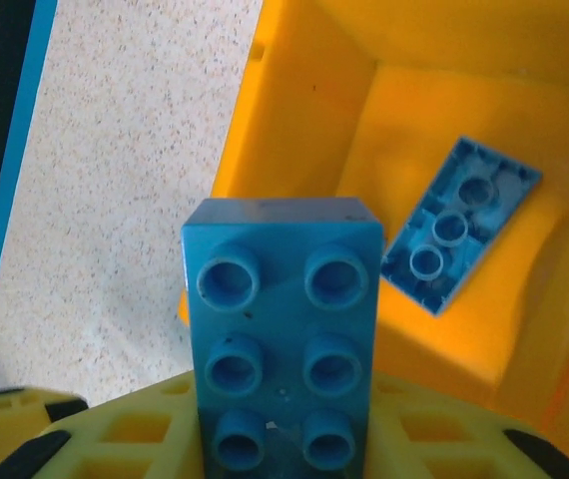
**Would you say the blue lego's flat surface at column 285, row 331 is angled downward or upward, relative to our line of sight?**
down

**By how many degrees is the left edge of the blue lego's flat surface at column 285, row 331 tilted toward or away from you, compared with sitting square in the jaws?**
1 degree away

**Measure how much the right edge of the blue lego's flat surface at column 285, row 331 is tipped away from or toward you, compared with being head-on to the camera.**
0 degrees

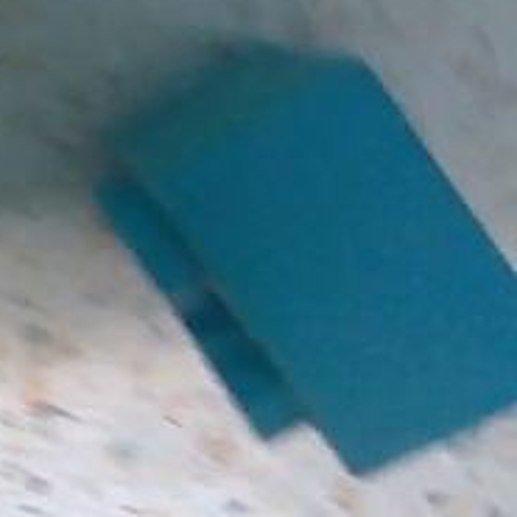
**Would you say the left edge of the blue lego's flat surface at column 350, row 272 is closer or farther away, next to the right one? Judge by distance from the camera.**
closer

